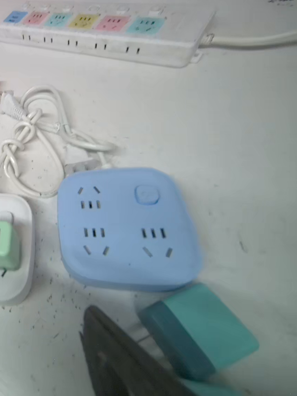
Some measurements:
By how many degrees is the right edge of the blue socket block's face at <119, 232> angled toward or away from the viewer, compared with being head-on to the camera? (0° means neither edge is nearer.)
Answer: 10° away
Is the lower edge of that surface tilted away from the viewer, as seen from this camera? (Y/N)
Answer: N
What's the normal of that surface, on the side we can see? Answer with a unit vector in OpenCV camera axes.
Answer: [0.22, -0.49, -0.84]
